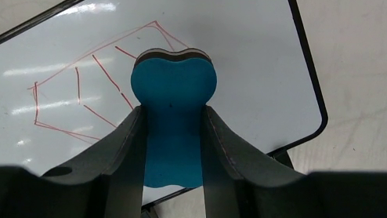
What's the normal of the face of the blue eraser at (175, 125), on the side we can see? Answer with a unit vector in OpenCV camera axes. x=0.14, y=0.49, z=-0.86
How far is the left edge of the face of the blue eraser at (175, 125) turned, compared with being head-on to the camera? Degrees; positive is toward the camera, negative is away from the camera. 6
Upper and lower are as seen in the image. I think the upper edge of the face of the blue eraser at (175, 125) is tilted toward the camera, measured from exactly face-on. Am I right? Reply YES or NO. YES
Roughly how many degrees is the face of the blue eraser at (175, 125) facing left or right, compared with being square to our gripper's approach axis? 6° right
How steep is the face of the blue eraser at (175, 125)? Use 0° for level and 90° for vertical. 36°
